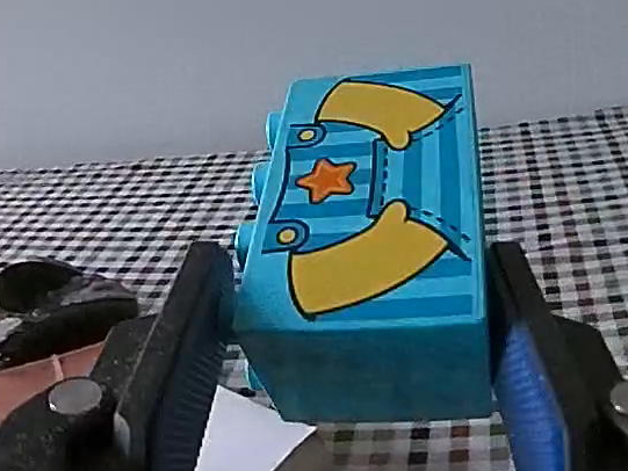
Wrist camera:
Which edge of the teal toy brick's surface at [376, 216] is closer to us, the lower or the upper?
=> lower
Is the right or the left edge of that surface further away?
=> left
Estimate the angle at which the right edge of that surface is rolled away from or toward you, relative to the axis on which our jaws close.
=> toward by 10°
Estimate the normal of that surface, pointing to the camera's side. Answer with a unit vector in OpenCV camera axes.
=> (-0.20, -0.64, -0.74)
